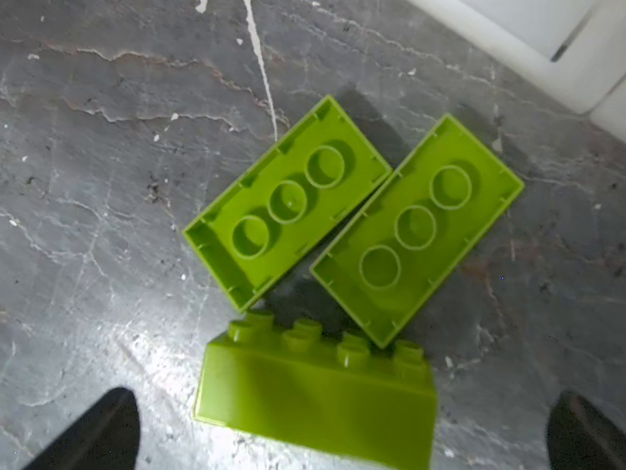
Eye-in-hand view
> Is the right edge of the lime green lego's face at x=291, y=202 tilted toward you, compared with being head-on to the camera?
Yes
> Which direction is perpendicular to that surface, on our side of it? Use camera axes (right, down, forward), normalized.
x=-0.22, y=0.05, z=-0.98
